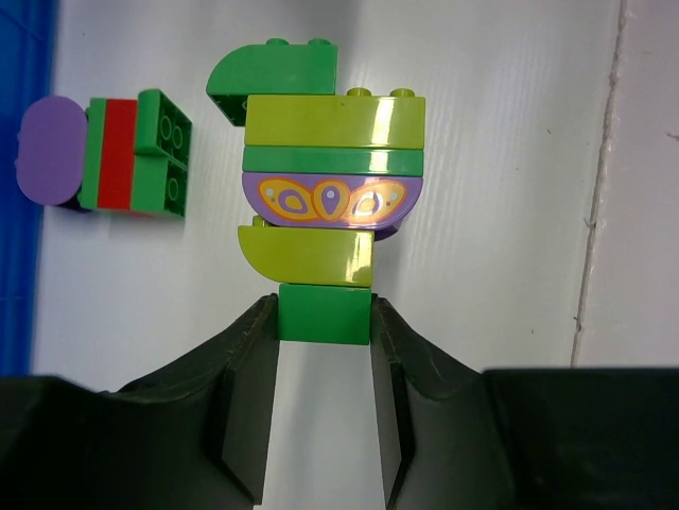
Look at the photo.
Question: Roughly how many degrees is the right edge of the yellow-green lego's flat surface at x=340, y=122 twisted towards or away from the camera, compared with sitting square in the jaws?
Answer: towards by 4 degrees

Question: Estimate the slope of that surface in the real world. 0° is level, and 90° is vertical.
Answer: 4 degrees

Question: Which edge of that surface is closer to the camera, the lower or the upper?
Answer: lower

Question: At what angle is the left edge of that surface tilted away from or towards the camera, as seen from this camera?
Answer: away by 5 degrees

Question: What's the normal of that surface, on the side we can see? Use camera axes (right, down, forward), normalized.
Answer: [-0.09, -0.10, -0.99]

